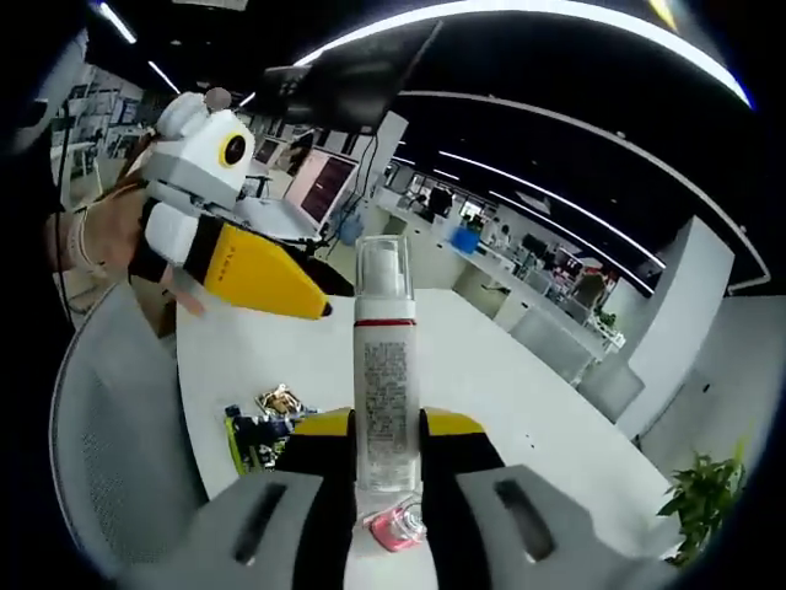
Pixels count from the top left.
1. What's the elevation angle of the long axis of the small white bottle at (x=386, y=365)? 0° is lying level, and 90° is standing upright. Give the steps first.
Ends: lower (x=388, y=492); upper (x=384, y=236)
Axis, upper to lower (right, down, forward): [0.02, 0.97, -0.26]
Up: [0.40, -0.84, -0.37]
Result: 45°.
